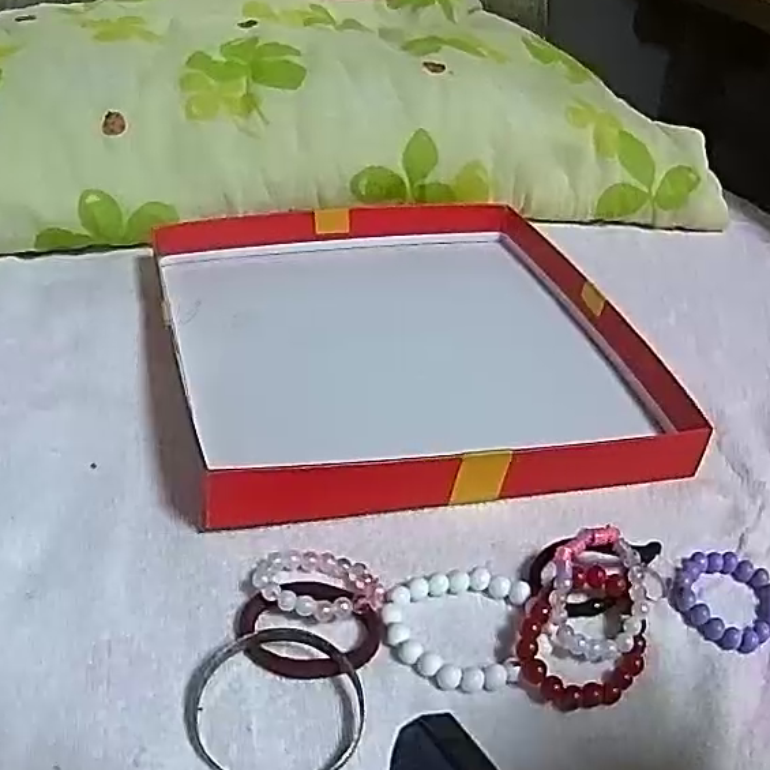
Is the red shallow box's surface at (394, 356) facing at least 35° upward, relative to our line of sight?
Yes
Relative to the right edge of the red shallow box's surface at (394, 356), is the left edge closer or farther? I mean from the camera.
Closer
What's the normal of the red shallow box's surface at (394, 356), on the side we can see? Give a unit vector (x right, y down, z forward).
x=0.10, y=-0.82, z=-0.57
